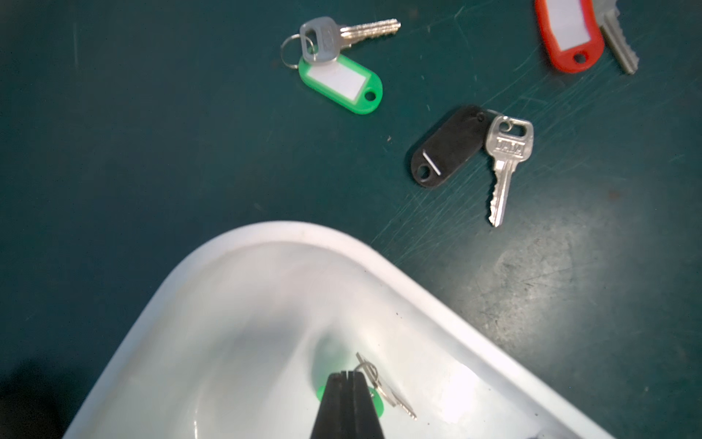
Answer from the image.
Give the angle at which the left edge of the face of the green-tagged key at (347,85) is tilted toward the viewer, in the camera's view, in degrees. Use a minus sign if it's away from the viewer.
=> -3
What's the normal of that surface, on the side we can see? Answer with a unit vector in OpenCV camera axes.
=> x=-0.03, y=-0.03, z=-1.00
